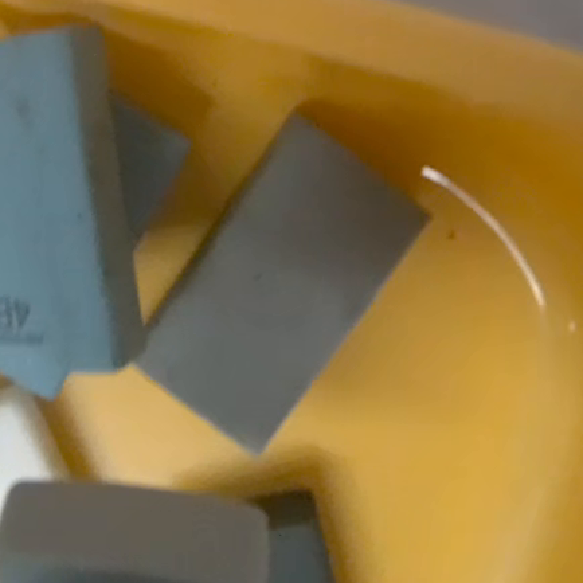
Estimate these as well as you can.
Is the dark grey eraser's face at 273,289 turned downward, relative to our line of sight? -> Yes.
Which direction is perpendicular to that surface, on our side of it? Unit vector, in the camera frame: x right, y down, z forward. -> (0.07, 0.27, -0.96)
